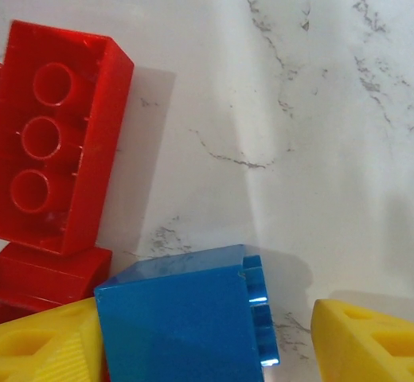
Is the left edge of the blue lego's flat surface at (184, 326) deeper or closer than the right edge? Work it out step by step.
Normal (right, down, forward): x=-0.11, y=-0.02, z=-0.99
Result: deeper

